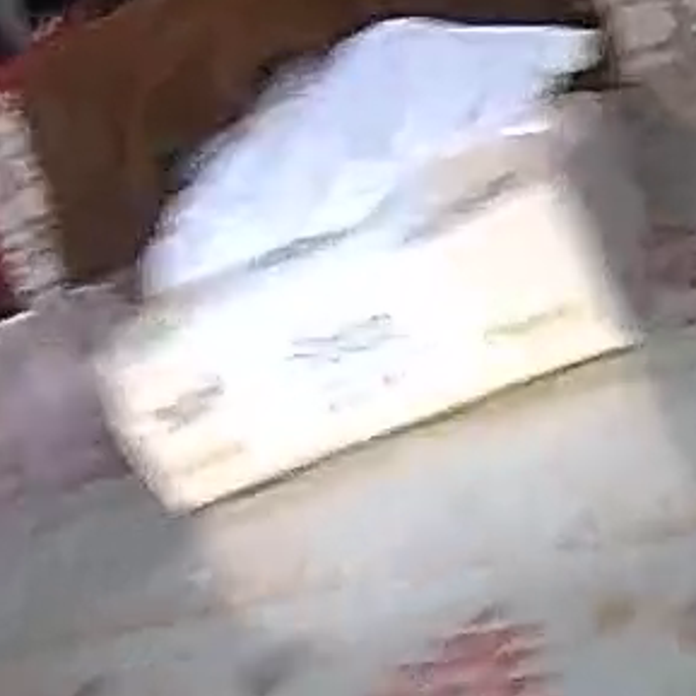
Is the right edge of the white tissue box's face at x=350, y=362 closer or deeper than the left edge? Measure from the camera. Closer
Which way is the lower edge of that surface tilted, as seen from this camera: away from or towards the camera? Away
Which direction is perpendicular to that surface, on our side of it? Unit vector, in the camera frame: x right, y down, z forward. [-0.24, 0.39, -0.89]
